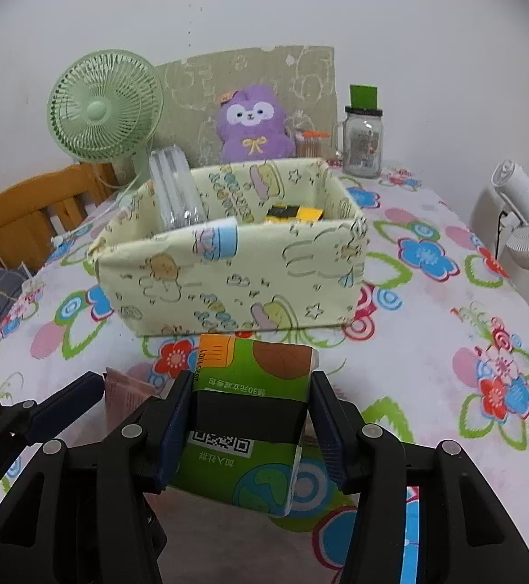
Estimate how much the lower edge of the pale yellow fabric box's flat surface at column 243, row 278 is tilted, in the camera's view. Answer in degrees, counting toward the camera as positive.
-40

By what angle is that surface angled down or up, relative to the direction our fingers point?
down by 32°

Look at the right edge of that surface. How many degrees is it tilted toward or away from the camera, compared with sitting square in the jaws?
0°

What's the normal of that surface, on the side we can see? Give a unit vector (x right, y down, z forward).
x=0.03, y=0.68, z=-0.73

